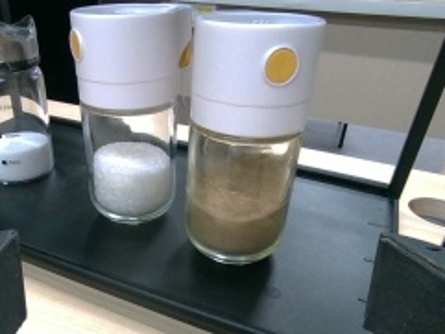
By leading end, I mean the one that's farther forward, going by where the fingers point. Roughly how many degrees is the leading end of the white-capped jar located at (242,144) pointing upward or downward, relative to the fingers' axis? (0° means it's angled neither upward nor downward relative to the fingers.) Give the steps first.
Ends: lower (226,262); upper (260,12)
Axis, upper to lower (right, down, forward): (-0.09, 0.90, 0.42)
Fingers: (-0.16, -0.18, 0.97)
Result: 75 deg down
